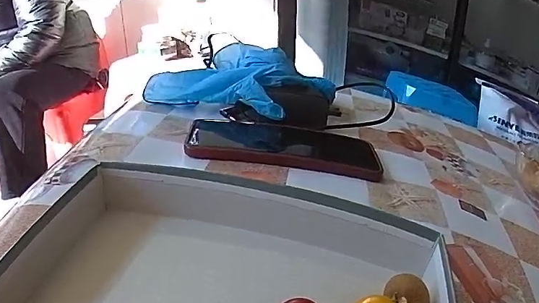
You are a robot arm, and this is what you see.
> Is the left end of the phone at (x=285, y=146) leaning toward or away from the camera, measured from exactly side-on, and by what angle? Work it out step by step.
Ends: left (x=184, y=137); right (x=384, y=165)
Axis, right to left (right, down, forward): (-0.99, -0.10, -0.02)
Result: Toward the camera by 3°
